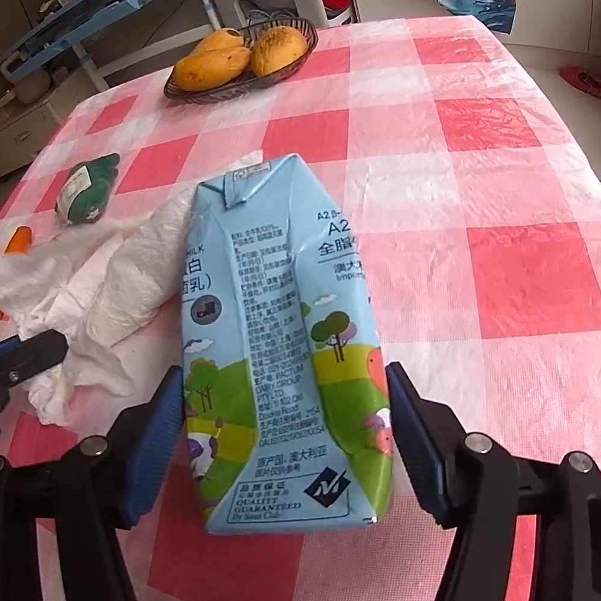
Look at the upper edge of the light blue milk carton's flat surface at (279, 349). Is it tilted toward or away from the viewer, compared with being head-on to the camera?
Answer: away
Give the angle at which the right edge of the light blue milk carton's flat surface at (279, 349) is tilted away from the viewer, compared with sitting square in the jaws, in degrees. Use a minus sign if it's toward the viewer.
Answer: -17
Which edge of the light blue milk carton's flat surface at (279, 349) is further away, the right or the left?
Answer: left
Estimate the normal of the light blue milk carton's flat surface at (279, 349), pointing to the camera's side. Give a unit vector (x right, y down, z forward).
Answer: x=-0.25, y=-0.43, z=-0.87
